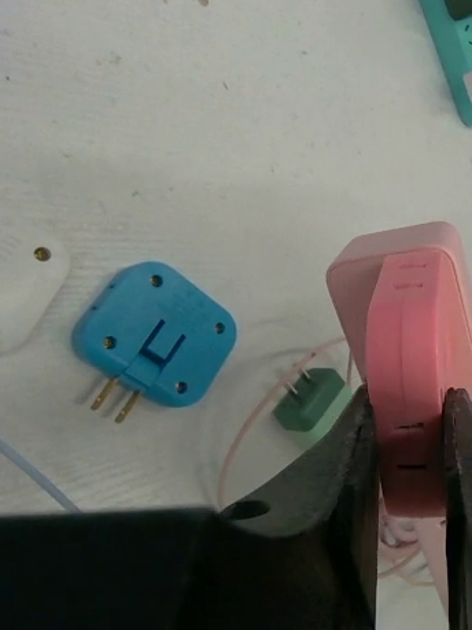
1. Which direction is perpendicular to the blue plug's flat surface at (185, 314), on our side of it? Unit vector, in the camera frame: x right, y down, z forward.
x=0.51, y=-0.05, z=-0.86
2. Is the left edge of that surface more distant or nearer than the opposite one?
Nearer.
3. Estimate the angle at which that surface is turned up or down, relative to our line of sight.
Up by 3°.
